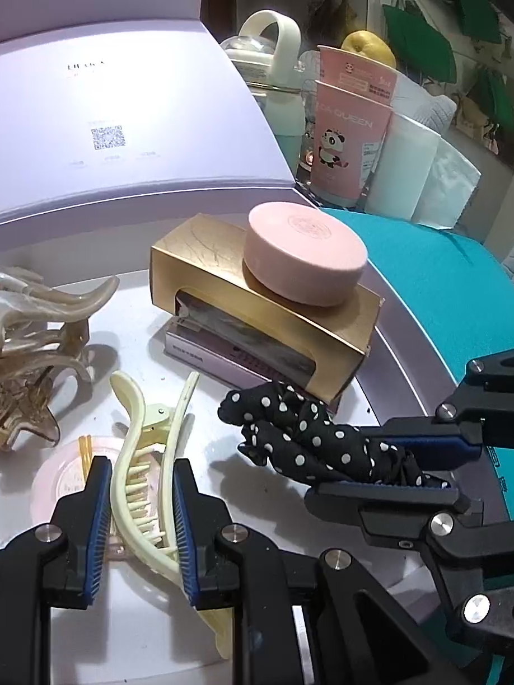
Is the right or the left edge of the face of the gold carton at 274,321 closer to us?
Right.
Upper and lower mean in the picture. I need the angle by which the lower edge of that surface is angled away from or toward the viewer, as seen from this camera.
Away by 35°.
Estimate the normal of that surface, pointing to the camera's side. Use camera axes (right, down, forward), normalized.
[-0.43, 0.57, -0.70]
